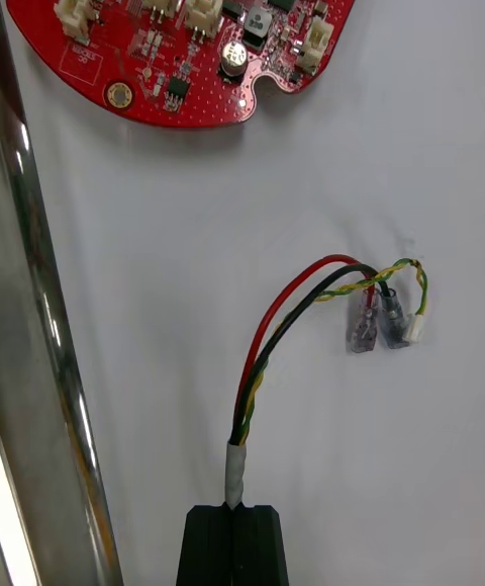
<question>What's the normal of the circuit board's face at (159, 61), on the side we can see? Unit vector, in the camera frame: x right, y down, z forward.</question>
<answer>(0.06, 0.11, -0.99)</answer>
